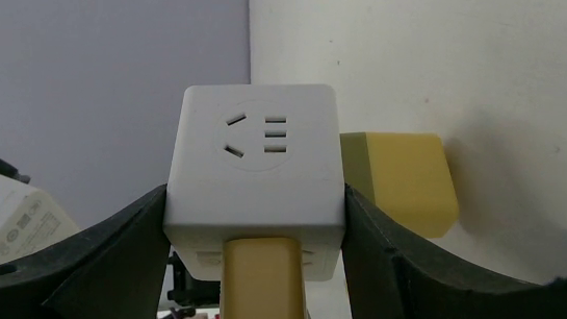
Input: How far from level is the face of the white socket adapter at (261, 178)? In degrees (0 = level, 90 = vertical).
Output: 85°
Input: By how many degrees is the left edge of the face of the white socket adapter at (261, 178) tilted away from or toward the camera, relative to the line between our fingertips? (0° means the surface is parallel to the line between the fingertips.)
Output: 1° toward
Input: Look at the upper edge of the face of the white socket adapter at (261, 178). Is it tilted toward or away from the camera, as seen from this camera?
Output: away
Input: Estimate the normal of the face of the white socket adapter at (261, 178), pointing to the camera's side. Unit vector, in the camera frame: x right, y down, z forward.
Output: x=0.04, y=-0.54, z=-0.84
